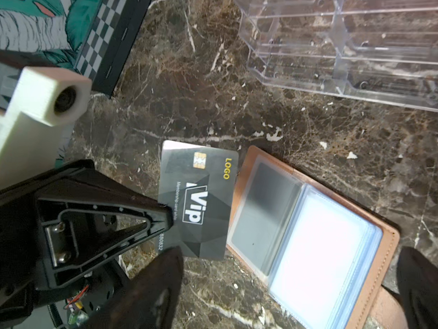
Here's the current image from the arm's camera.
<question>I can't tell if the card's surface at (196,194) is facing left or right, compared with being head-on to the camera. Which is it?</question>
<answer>Left</answer>
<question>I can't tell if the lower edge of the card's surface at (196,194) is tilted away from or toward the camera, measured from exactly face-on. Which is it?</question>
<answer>Away from the camera</answer>
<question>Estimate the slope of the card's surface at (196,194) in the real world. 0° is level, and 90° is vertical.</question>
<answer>40°</answer>
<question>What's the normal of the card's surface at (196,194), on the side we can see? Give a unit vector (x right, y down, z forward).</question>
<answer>(-0.21, 0.30, -0.93)</answer>
